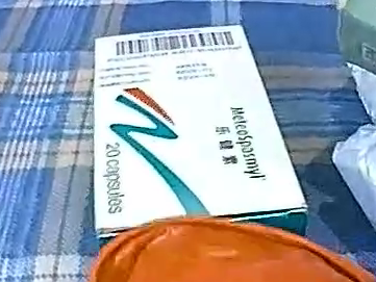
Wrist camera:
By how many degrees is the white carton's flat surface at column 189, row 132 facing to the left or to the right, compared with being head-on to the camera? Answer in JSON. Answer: {"direction": "left", "degrees": 3}
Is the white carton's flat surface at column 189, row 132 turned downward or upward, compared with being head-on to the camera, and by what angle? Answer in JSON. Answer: {"direction": "up", "degrees": 52}
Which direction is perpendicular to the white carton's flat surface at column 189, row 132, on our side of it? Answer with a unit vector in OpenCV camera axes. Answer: (-0.04, -0.78, -0.63)
